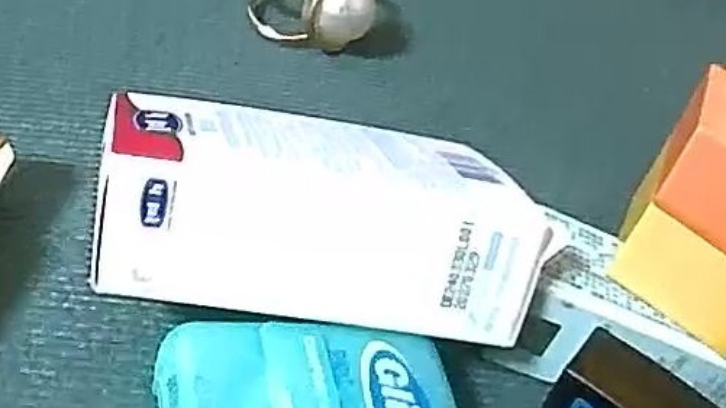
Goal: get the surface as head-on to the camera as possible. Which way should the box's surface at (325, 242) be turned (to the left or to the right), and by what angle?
turn it to the left by 12 deg
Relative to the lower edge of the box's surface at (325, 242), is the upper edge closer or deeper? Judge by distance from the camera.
closer
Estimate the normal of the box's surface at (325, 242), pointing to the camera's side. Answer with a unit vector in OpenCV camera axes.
x=0.24, y=0.28, z=-0.93
